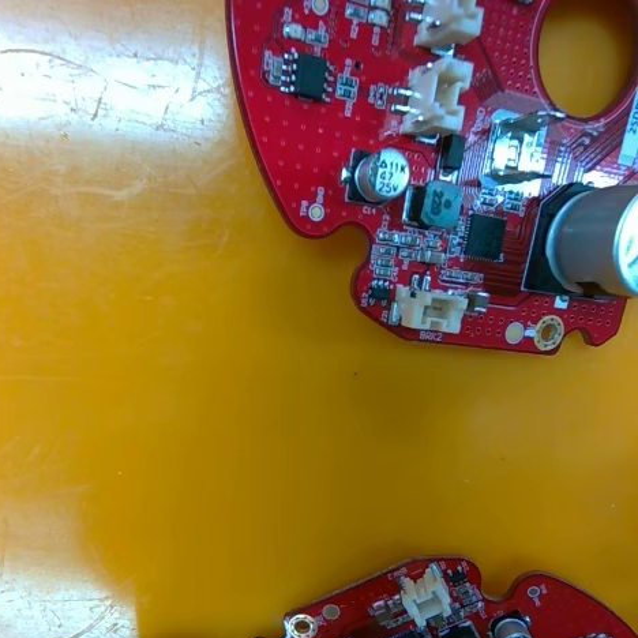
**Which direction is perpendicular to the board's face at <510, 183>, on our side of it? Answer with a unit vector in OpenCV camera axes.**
x=0.29, y=0.11, z=-0.95

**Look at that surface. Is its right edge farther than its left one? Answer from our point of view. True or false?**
true

